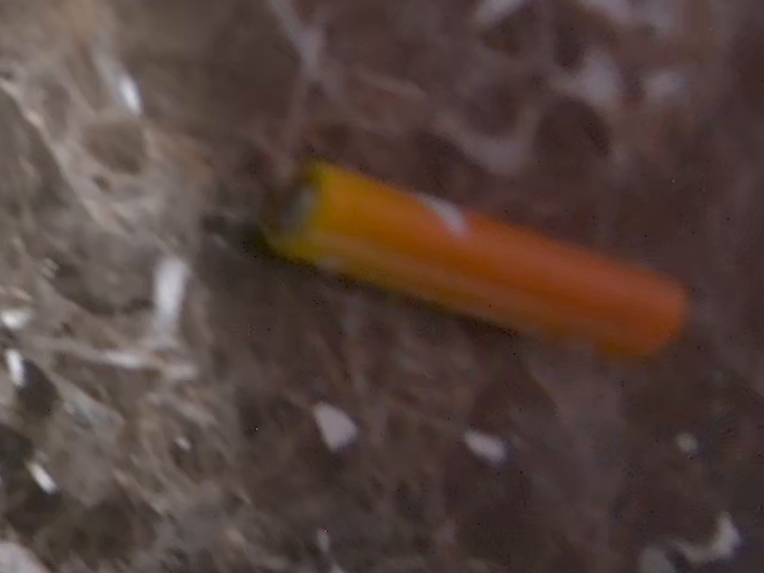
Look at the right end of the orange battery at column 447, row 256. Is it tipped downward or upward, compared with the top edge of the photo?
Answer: Downward
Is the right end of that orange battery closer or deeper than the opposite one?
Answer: Deeper
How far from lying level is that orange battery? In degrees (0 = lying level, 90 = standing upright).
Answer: 0 degrees
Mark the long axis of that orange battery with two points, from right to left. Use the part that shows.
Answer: column 673, row 338 and column 279, row 195
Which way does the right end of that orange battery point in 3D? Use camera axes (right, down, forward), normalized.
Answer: (0.75, 0.35, 0.56)
